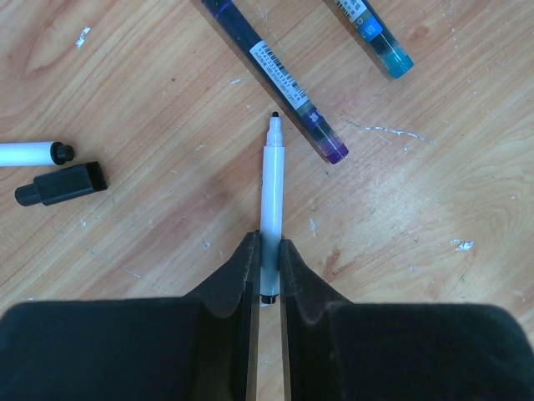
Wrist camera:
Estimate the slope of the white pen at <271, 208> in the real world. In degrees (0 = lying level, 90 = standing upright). 6°
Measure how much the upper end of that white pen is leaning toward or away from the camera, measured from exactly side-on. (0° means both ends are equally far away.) 4° toward
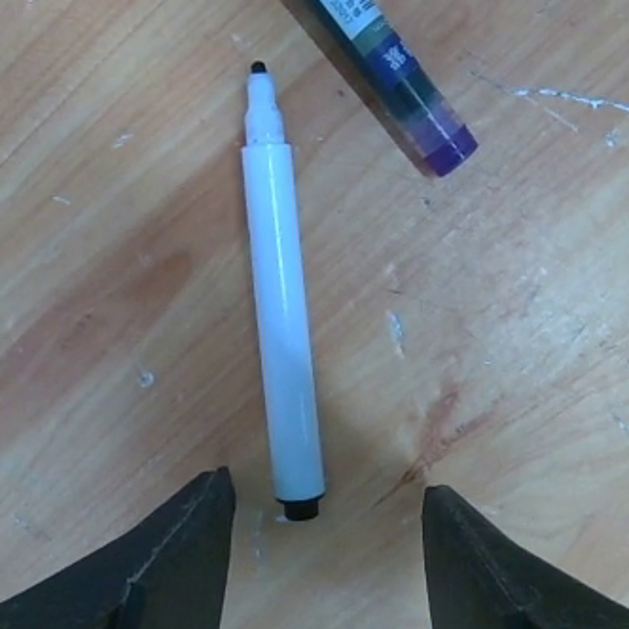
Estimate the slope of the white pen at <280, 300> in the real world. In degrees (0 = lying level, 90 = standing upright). 1°
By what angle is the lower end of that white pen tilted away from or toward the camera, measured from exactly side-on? 6° away
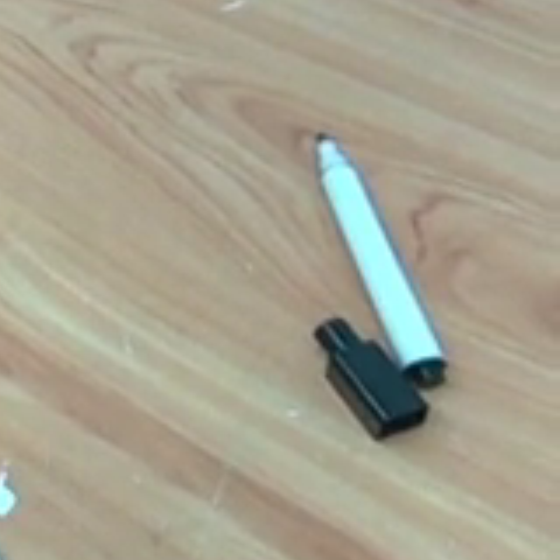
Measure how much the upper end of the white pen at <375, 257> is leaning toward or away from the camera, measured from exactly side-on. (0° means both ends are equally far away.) 31° away
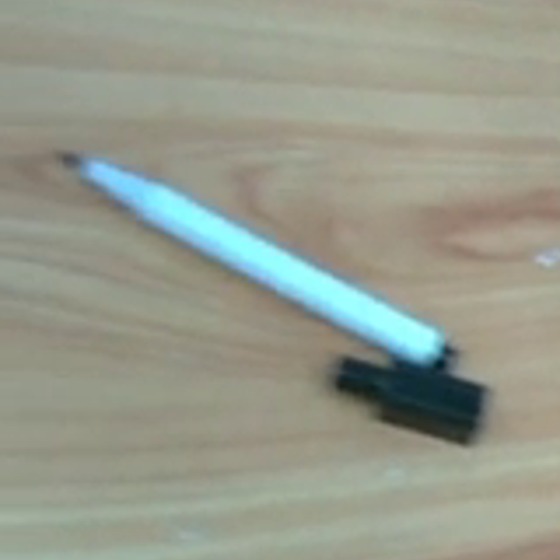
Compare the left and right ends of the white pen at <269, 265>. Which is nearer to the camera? Right
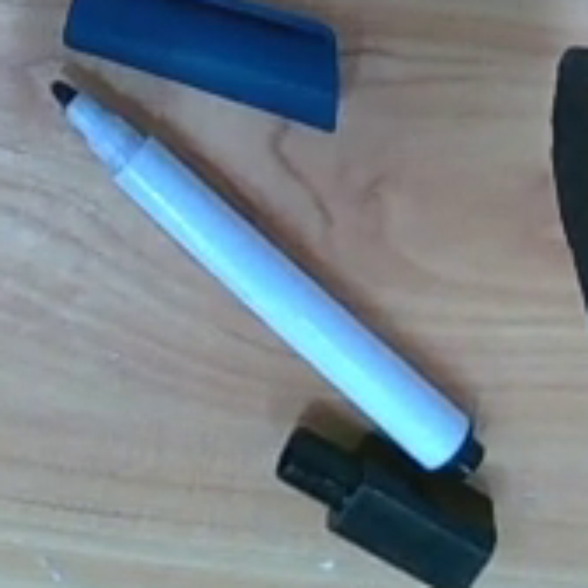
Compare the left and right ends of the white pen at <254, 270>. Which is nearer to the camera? Left
